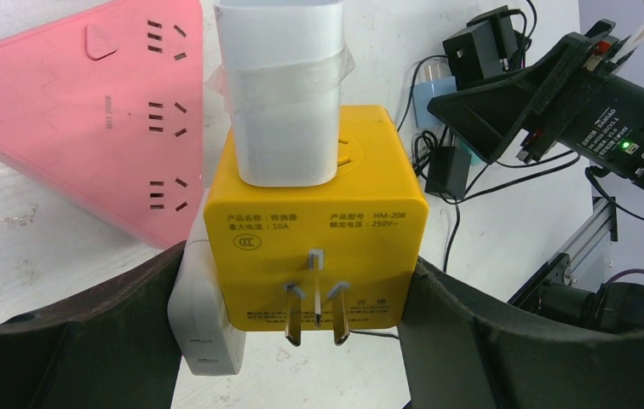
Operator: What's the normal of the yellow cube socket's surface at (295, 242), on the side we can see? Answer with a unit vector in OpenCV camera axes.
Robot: (0.05, 0.57, -0.82)
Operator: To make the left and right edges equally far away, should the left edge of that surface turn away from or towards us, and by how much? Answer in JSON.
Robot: {"turn": "none", "degrees": 0}
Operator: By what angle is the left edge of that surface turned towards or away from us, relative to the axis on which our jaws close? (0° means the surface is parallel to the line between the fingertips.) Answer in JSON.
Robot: {"direction": "towards", "degrees": 2}
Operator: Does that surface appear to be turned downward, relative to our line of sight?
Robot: yep
